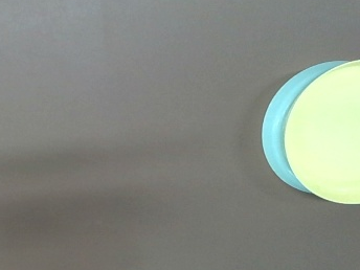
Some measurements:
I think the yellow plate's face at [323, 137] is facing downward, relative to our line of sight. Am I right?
yes

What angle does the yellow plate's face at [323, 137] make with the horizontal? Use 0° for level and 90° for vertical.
5 degrees

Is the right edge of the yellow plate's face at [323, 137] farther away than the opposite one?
yes

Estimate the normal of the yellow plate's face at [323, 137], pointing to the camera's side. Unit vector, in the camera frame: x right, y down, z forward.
[0.21, 0.20, -0.96]

